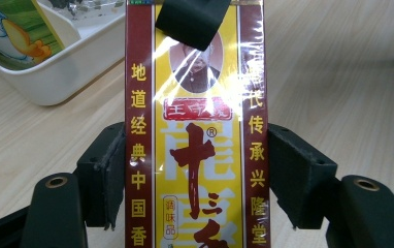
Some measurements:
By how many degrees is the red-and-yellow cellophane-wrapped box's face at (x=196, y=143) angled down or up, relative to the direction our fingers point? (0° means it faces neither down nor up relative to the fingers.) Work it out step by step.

Normal (right, down, forward): x=0.13, y=-0.20, z=-0.97
Fingers: x=-0.09, y=-0.30, z=0.95
Result: up by 29 deg

